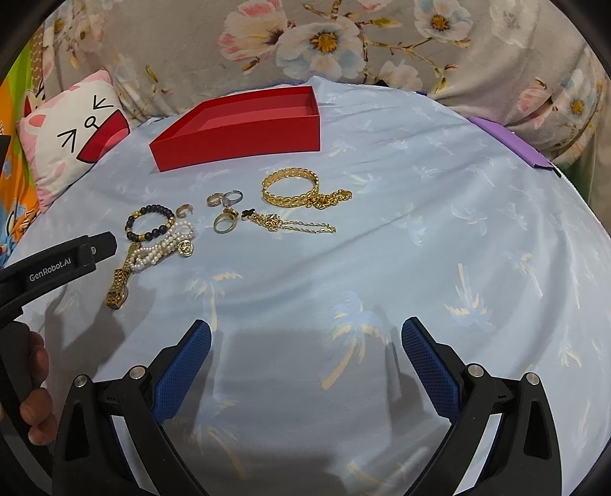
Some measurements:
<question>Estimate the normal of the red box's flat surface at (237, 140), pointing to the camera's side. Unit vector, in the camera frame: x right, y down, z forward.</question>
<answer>(0.02, 0.75, -0.66)</answer>
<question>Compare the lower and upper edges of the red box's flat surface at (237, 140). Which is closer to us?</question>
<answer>the upper edge</answer>
